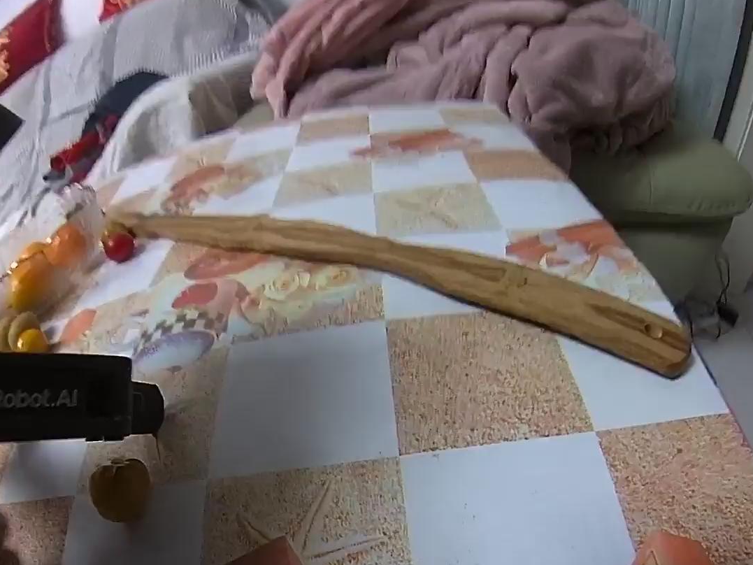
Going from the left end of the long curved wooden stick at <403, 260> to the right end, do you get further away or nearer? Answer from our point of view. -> nearer
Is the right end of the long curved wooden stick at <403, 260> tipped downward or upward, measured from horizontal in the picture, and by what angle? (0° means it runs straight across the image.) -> 13° down
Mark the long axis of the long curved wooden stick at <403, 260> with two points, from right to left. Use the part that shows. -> <689, 358> and <107, 224>
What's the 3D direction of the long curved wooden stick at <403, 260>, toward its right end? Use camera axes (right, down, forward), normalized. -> (0.84, 0.23, -0.49)
